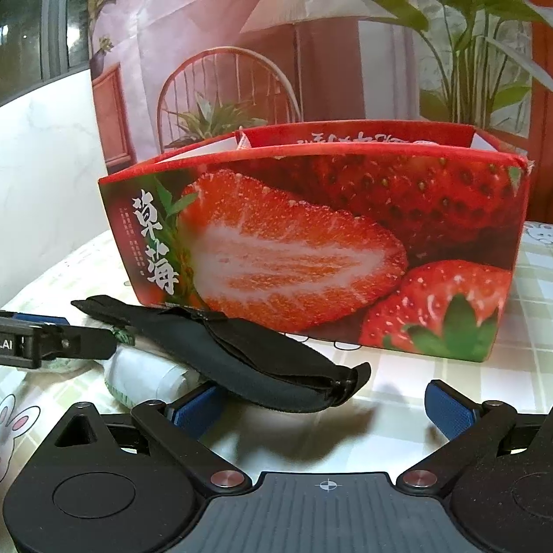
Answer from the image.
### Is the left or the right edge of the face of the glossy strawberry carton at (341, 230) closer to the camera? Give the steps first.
Normal (right, down, forward): x=-0.44, y=0.50, z=-0.75
Result: Right.

